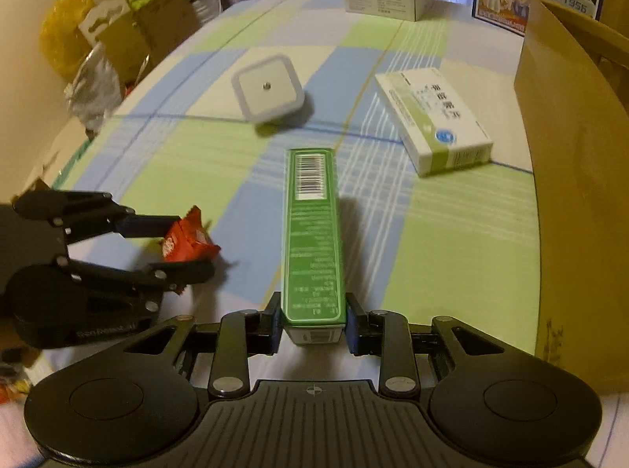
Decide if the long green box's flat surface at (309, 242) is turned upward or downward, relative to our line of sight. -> up
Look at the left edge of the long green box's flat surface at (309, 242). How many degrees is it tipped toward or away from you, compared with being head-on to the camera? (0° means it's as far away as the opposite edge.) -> away by 4°
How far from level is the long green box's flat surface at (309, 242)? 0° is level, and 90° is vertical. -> 8°
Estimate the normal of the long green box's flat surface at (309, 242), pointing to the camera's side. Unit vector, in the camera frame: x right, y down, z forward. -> [-0.05, -0.51, -0.86]
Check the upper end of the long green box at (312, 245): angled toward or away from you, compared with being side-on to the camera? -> away
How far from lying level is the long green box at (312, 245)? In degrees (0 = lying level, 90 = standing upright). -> 3°
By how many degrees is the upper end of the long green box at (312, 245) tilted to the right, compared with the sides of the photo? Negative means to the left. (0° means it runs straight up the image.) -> -1
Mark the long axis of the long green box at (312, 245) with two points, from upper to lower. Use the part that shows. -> (310, 148) and (313, 343)
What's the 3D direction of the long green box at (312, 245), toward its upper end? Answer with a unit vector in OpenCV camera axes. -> [-0.02, -0.86, 0.51]
